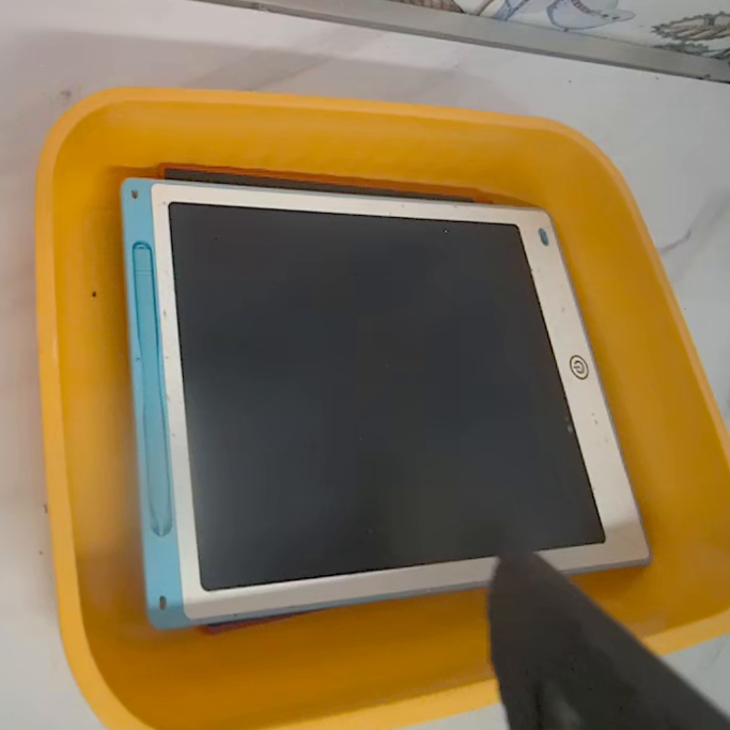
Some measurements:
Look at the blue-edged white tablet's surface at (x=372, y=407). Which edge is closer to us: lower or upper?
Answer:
lower
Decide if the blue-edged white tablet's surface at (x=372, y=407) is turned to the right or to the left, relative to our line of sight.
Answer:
right
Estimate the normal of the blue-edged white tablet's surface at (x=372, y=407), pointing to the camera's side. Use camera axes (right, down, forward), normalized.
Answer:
[0.56, -0.24, -0.79]
